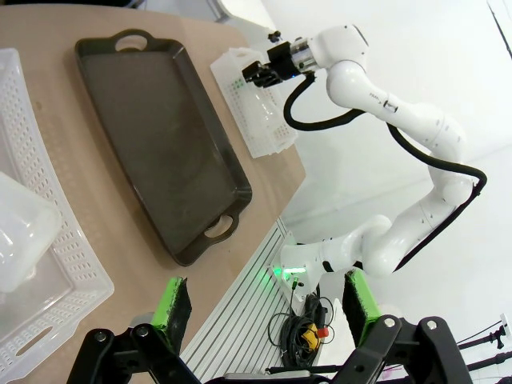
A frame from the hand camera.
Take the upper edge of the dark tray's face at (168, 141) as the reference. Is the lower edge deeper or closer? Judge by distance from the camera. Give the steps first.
Normal (right, down, forward): (0.83, -0.27, -0.48)
Result: Closer

